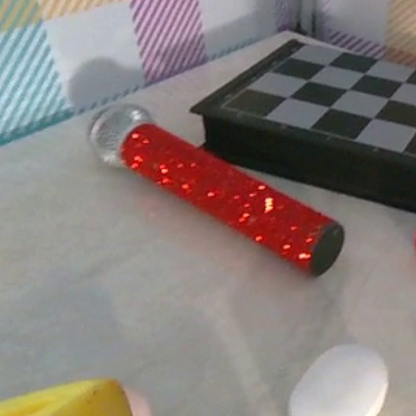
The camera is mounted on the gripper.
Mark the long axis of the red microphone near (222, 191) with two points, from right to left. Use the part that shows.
(337, 257) and (94, 117)

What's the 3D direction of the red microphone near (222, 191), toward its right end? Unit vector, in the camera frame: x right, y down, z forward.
(0.66, 0.42, -0.62)

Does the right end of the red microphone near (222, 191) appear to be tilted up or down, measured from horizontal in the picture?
down

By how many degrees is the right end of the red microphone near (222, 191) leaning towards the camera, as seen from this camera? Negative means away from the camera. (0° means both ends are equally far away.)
40

